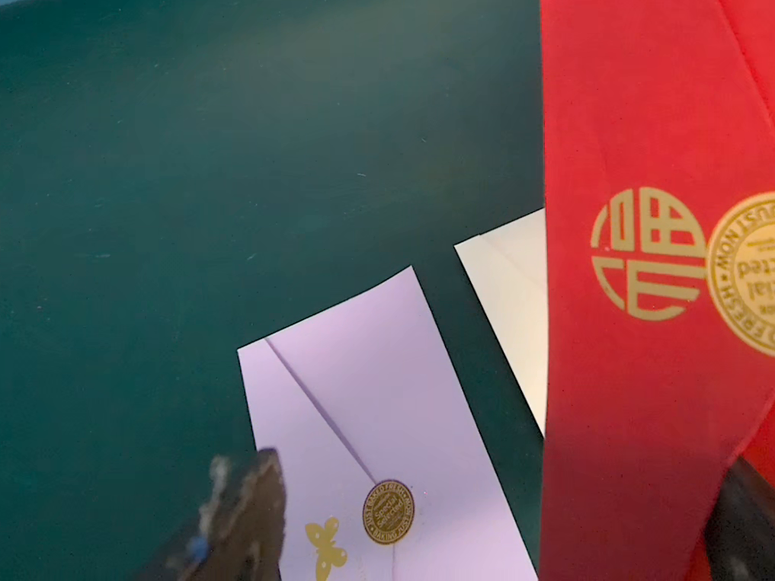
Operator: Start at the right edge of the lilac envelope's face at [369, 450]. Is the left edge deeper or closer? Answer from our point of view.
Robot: Deeper.
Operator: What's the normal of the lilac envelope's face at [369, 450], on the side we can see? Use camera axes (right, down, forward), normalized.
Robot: x=-0.20, y=-0.35, z=-0.91
